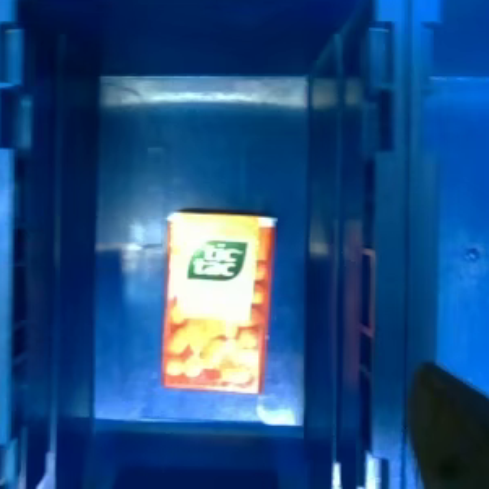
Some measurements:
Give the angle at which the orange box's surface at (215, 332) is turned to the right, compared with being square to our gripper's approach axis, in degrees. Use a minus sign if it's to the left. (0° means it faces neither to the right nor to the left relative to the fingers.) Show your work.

Normal (right, down, forward): [0.01, 0.01, -1.00]
Fingers: [-0.03, -0.53, 0.85]
Result: -2

